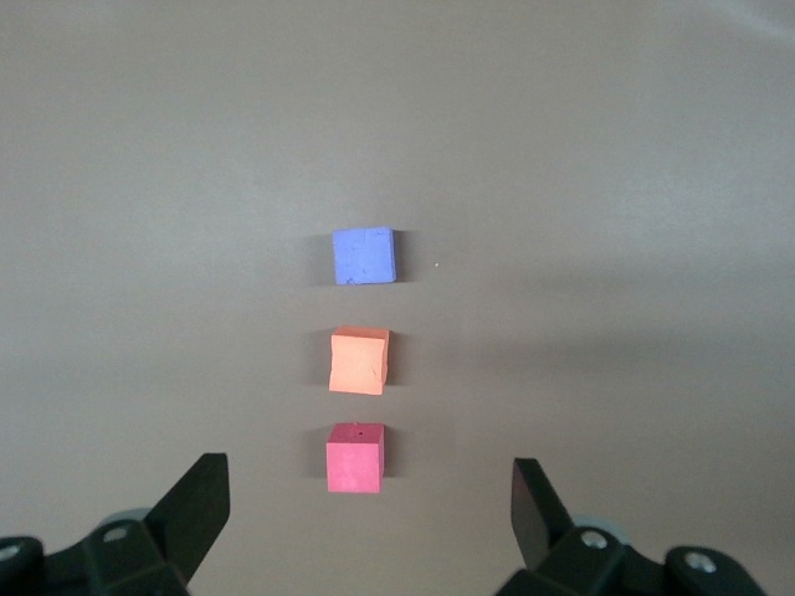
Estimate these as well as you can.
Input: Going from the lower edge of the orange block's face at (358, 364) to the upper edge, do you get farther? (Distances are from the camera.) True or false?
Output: false
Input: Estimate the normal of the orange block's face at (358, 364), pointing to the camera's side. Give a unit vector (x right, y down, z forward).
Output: (-0.04, 0.09, -1.00)
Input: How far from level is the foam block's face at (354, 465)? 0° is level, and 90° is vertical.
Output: 1°
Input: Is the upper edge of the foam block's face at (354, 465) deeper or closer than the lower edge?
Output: closer
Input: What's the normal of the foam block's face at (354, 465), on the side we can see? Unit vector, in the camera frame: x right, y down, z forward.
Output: (-0.07, 0.09, -0.99)
